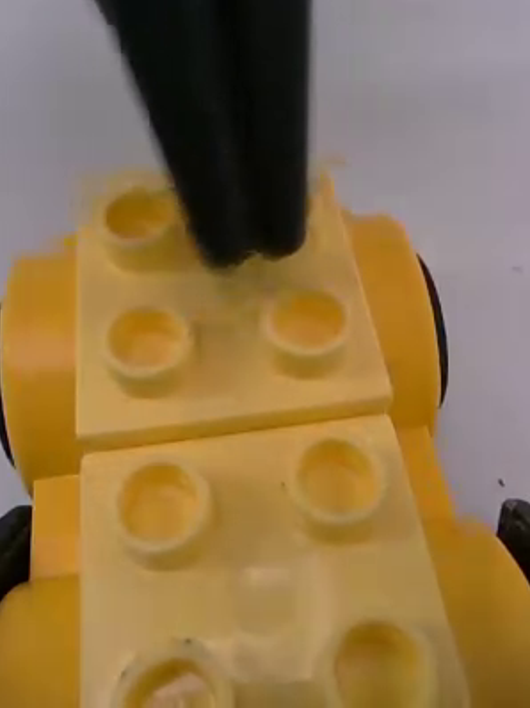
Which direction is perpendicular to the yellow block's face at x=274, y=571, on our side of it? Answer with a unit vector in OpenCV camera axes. x=-0.03, y=-0.51, z=-0.86
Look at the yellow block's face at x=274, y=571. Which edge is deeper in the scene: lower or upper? upper
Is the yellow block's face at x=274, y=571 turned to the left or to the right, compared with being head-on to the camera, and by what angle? 1 degree left
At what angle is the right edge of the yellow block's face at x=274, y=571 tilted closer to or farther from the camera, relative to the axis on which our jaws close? 1 degree closer
